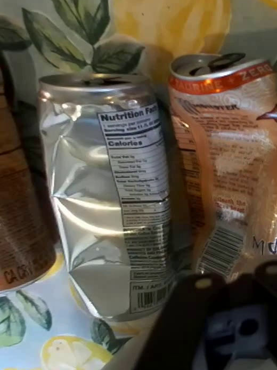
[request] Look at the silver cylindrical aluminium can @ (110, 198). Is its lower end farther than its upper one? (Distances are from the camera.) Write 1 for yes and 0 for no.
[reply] 1
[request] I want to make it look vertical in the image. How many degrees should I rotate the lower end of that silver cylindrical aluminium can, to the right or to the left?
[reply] Turn it to the left by 6 deg
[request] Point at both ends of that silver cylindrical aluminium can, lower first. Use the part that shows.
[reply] (123, 322) and (97, 74)
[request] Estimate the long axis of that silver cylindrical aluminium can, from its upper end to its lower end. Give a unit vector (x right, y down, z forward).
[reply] x=0.06, y=0.90, z=0.44
